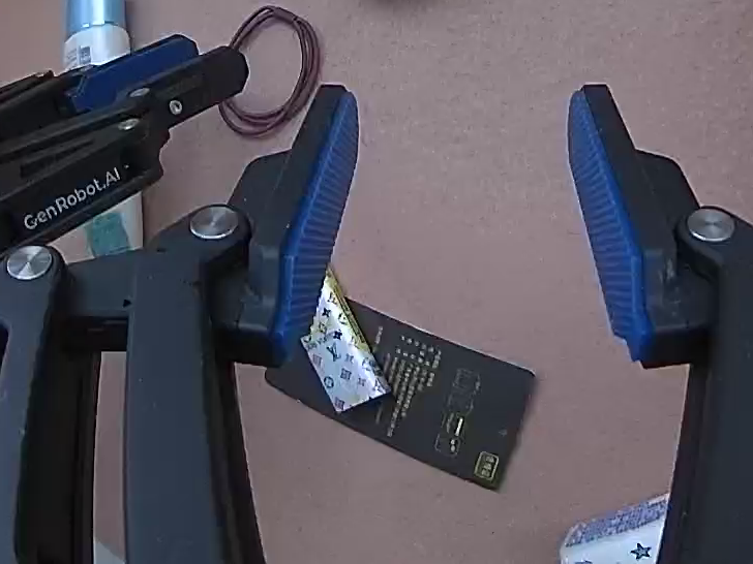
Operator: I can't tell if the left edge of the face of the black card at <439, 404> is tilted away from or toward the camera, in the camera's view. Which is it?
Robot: away from the camera
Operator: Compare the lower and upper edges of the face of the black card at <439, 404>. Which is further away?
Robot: the lower edge
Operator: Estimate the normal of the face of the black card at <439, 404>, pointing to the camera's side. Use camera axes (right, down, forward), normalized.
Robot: x=-0.53, y=0.09, z=-0.84
